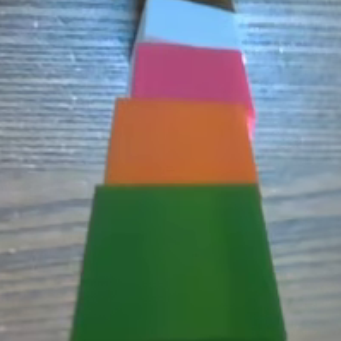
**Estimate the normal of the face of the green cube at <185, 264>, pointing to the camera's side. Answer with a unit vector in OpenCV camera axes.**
x=-0.03, y=-0.70, z=-0.71

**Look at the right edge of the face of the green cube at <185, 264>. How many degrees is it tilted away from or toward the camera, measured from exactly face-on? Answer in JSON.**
{"direction": "toward", "degrees": 1}

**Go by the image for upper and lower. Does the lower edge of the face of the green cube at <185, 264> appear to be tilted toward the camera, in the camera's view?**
Yes.

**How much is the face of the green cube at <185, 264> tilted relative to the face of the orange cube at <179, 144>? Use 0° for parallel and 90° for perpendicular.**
2°.

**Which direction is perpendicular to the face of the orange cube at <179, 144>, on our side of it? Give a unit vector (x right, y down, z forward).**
x=-0.03, y=-0.73, z=-0.68

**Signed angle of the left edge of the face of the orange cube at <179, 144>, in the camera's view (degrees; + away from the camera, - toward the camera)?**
2

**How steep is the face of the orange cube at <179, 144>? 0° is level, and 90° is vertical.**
87°.

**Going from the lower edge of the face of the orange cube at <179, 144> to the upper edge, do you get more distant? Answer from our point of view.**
Yes.

